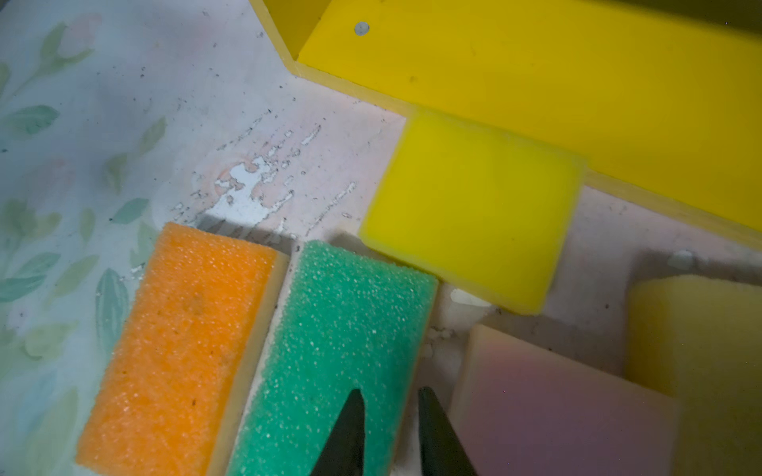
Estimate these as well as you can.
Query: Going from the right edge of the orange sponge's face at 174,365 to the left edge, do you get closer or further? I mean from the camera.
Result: Further
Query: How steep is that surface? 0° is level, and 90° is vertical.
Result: 3 degrees
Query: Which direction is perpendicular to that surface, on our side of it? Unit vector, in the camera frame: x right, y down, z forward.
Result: (-0.10, -0.26, -0.96)
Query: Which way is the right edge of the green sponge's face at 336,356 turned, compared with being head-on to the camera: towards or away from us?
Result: Towards
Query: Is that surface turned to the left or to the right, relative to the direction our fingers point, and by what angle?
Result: 8 degrees left
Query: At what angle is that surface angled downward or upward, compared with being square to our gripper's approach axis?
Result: 39 degrees up
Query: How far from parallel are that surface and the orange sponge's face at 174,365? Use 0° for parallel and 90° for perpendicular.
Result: 1 degree
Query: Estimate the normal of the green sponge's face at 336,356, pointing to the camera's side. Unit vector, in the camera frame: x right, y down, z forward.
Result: (-0.12, -0.25, -0.96)
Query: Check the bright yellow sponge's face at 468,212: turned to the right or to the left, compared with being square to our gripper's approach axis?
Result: Left
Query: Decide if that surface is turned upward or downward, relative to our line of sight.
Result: Up
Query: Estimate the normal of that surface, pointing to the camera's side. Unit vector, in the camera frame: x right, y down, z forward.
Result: (-0.19, -0.23, -0.95)
